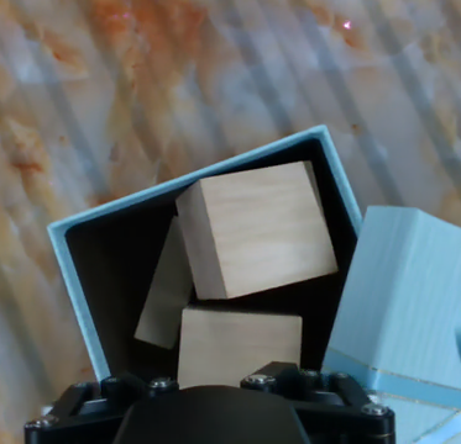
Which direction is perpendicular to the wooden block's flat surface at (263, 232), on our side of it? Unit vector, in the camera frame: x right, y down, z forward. [0.24, -0.14, -0.96]
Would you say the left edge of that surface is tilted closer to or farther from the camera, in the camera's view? closer to the camera
